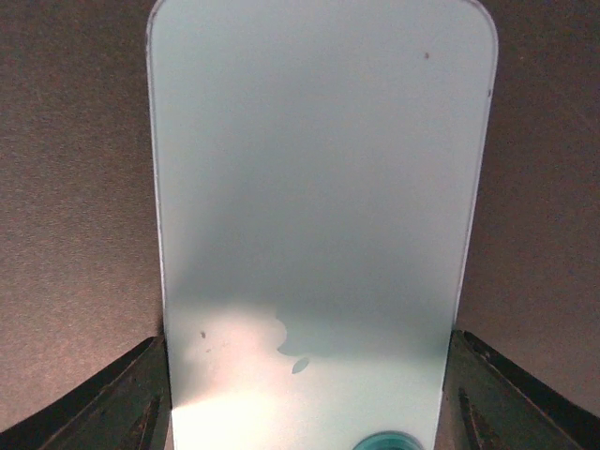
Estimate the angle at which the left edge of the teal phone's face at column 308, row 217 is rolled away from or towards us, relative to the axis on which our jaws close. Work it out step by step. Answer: Normal (right, down, forward): (0.06, 0.23, -0.97)
Line between the fingertips: (1.00, -0.01, -0.01)
Result: towards by 4°
